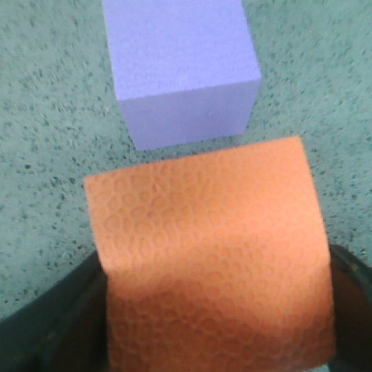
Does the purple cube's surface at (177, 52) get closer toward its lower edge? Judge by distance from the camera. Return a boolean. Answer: True
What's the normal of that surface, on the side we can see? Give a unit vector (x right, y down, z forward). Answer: (-0.02, -0.29, -0.96)
